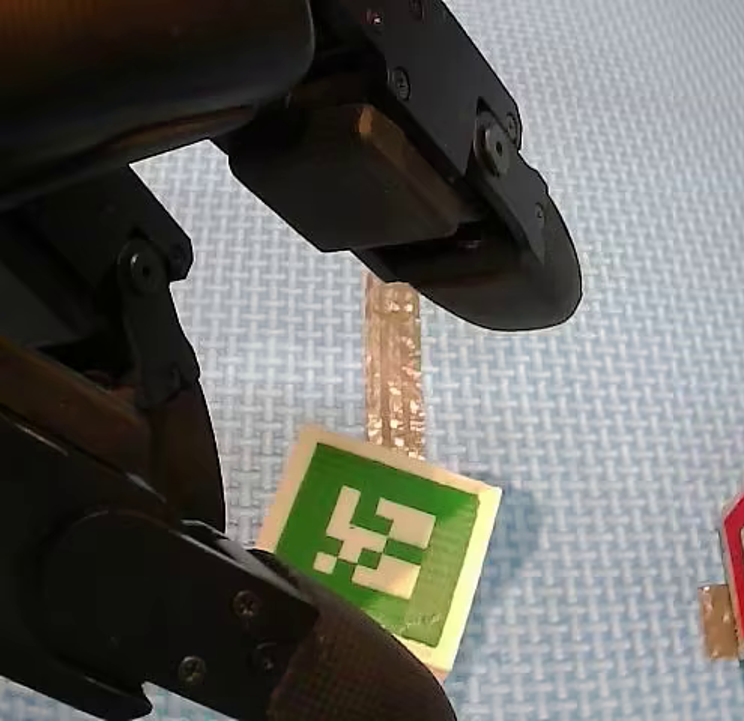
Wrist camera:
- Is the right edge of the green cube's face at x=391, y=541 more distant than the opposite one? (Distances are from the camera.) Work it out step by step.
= Normal (right, down, forward): [0.14, -0.57, -0.81]
Result: Yep
